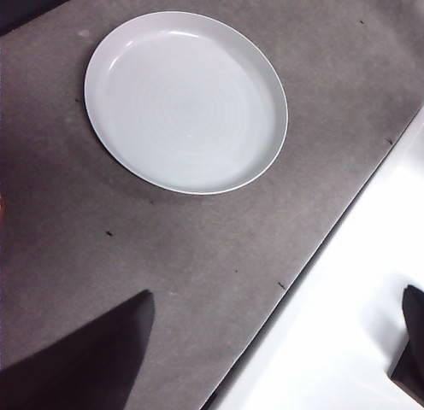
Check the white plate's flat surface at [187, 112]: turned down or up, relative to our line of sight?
up

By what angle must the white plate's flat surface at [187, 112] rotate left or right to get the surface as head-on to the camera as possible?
turn it 11 degrees left

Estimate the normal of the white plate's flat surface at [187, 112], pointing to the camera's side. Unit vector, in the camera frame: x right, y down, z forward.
[0.21, -0.24, -0.95]

